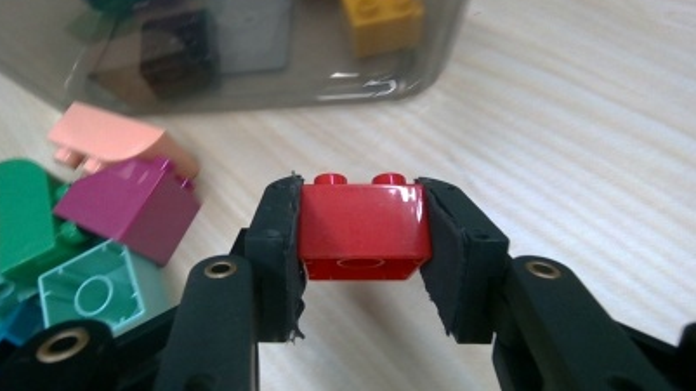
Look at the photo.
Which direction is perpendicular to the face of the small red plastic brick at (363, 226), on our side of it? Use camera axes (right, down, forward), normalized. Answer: [0.04, -0.39, -0.92]
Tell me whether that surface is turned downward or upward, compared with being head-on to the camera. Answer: up
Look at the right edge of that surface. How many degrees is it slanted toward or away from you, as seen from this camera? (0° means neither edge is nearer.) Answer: 5 degrees away
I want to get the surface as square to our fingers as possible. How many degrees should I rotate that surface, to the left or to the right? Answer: turn it 1 degree right
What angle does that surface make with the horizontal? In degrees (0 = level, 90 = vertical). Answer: 7 degrees
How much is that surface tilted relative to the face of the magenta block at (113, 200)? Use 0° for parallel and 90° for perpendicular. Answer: 8 degrees
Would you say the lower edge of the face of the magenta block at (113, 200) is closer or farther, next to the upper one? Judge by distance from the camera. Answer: closer
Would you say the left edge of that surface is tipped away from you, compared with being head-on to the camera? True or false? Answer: true
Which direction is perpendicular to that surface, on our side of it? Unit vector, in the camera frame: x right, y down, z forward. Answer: [-0.08, -0.44, -0.89]
